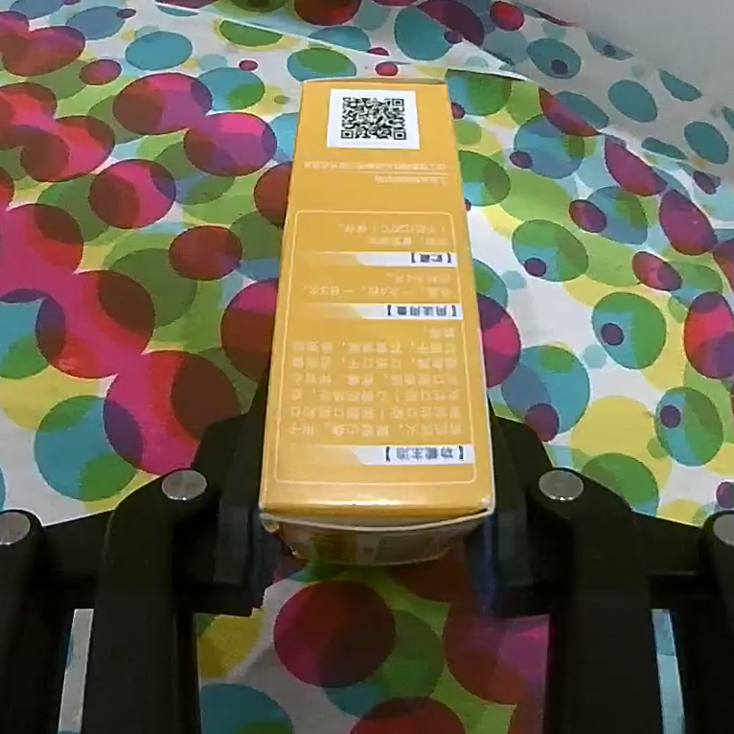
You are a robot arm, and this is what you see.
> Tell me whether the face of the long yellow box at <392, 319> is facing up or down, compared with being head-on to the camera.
up
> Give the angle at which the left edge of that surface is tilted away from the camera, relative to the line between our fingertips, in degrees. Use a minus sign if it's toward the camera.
-1
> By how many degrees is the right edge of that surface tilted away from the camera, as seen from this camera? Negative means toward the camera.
3
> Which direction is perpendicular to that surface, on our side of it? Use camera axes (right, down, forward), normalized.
x=0.01, y=-0.41, z=-0.91
